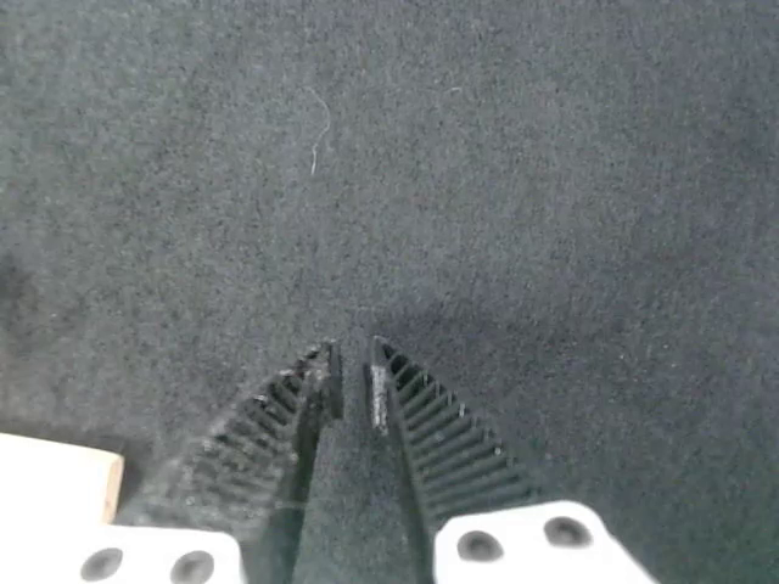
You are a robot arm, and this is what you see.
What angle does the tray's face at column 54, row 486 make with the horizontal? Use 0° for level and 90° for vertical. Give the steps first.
Normal (right, down, forward): x=0.02, y=-0.01, z=-1.00
Up: x=0.06, y=-0.01, z=-1.00
Result: 2°
